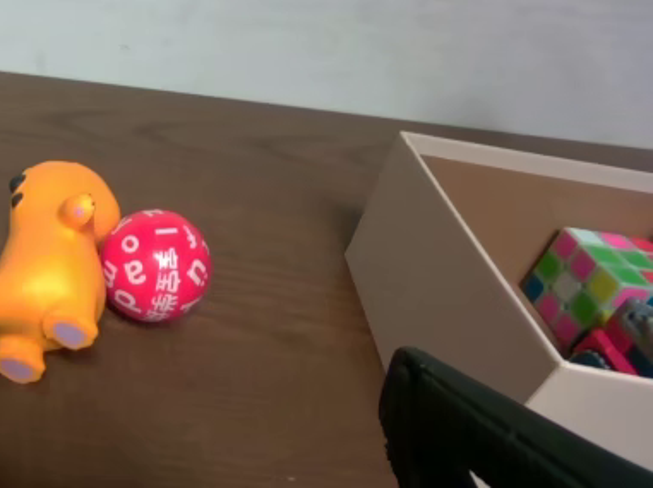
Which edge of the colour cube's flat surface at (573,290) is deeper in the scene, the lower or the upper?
upper

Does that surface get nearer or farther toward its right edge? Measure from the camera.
nearer

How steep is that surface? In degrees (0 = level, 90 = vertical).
89 degrees

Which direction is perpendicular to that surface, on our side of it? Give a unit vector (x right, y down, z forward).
[-0.93, -0.16, -0.34]

